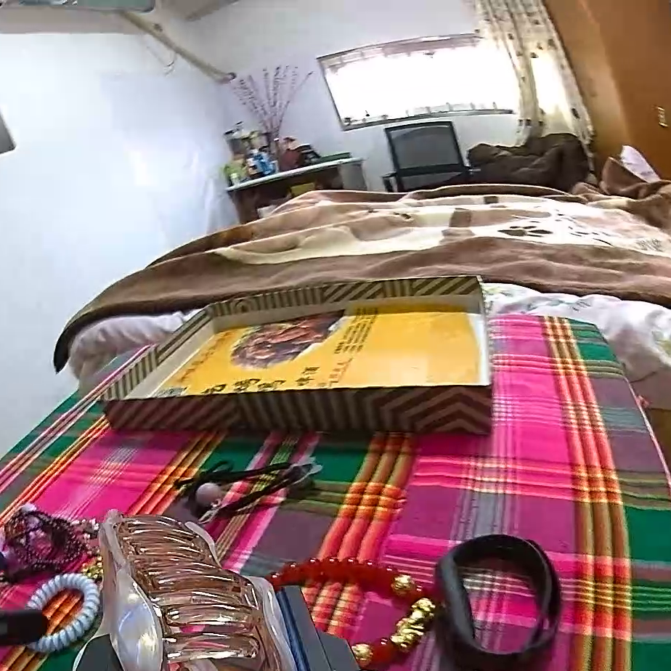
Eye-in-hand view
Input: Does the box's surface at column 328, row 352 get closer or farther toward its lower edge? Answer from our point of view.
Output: Closer
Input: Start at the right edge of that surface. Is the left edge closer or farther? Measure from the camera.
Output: Farther
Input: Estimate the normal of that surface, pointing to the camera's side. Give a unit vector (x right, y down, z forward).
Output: x=-0.20, y=-0.91, z=-0.35
